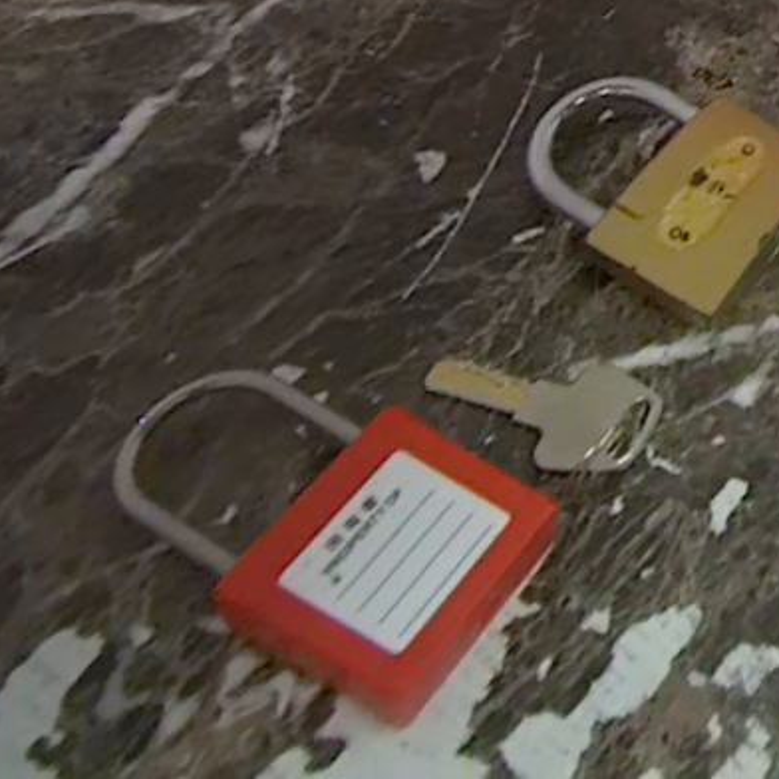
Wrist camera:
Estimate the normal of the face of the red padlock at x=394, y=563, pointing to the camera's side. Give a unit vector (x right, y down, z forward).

x=-0.11, y=-0.39, z=-0.91

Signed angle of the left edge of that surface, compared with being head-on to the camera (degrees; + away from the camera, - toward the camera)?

7

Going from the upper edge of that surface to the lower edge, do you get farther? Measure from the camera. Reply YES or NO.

NO

